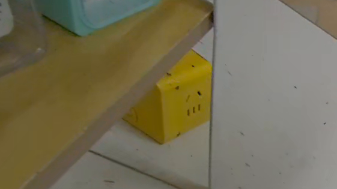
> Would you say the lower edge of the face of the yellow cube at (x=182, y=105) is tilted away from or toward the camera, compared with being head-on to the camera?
away from the camera
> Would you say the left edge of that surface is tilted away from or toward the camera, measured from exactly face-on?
toward the camera
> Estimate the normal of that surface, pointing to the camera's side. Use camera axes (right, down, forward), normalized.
[0.68, 0.47, -0.57]
